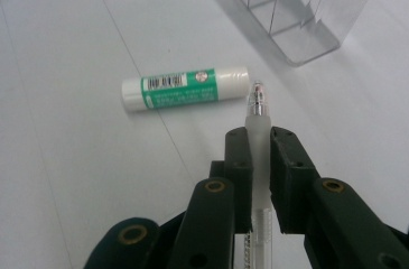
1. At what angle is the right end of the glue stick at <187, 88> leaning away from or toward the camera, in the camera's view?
toward by 4 degrees
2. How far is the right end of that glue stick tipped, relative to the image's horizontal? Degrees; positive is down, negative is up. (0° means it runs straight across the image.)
-8
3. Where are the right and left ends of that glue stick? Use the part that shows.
<248, 80> and <122, 97>
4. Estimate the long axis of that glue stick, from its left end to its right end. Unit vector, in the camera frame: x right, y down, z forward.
x=0.99, y=-0.15, z=-0.03
